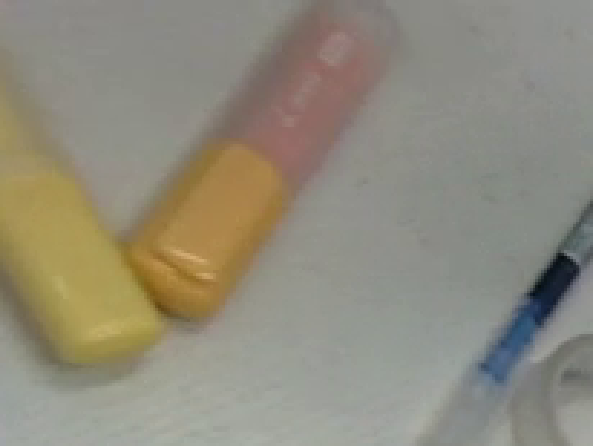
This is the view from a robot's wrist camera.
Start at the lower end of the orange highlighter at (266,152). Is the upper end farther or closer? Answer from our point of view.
farther
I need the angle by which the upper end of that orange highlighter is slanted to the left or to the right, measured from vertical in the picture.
right by 38°
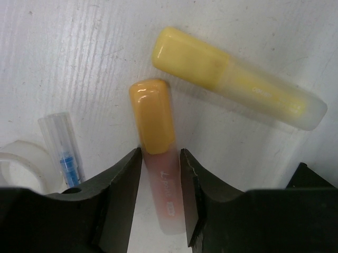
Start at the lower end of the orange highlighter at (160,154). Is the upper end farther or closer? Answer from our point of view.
closer
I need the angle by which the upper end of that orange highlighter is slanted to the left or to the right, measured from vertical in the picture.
left by 10°
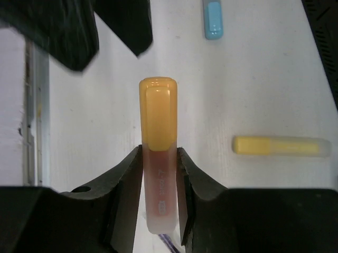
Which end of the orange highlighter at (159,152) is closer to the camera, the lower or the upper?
upper
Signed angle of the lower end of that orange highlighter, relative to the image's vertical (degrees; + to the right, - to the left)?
2
